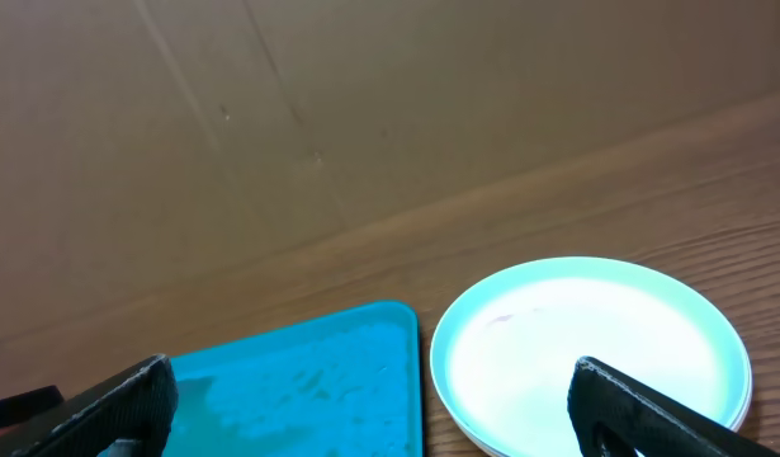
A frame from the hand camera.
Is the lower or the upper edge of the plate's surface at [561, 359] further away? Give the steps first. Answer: Normal (right, down, forward): [-0.35, -0.82, -0.45]
Result: Upper.
